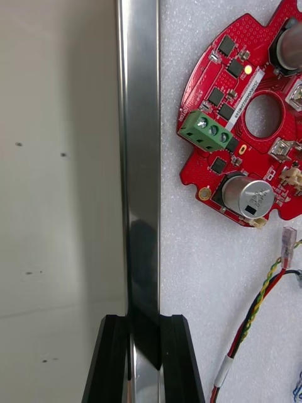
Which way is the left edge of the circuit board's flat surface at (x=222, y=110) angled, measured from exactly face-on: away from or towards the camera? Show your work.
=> Normal (right, down, forward): x=0.27, y=0.26, z=-0.93
Result: Towards the camera.
